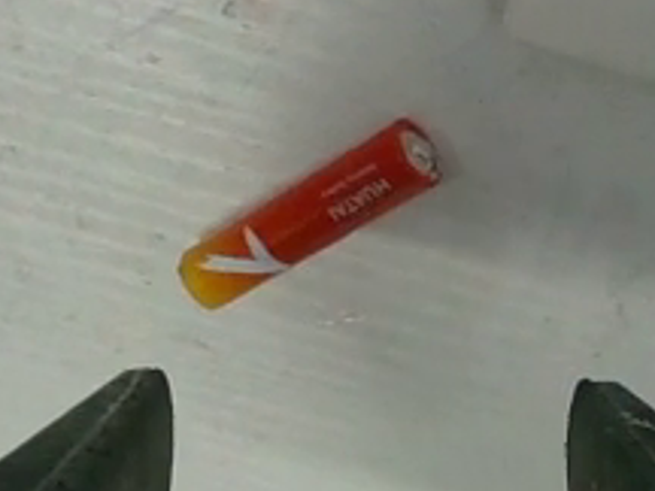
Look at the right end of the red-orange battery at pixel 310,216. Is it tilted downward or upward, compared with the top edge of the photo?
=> Upward
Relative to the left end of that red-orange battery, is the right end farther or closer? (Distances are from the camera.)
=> Closer
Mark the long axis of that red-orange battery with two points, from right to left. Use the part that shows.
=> 433,146 and 185,287
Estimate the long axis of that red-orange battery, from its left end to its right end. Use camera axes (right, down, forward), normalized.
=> [0.77, -0.42, -0.47]
